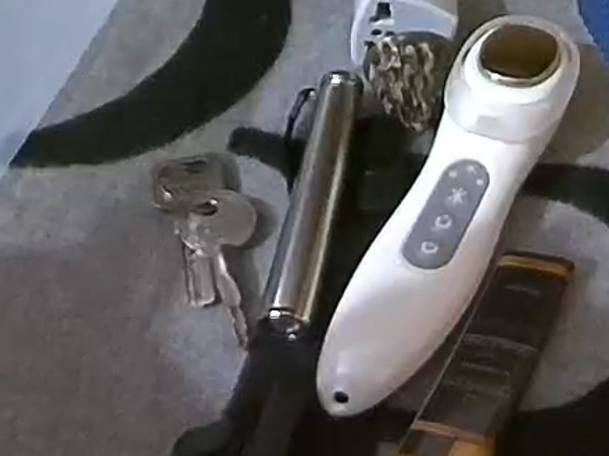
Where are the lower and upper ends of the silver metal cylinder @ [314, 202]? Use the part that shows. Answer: [282, 332] and [342, 70]
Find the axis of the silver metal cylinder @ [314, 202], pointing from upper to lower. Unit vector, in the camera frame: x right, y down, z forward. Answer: x=-0.17, y=0.83, z=-0.54
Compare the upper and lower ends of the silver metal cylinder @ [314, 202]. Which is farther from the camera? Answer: Upper.
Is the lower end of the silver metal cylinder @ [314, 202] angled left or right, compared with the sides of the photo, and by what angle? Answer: 13 degrees left.
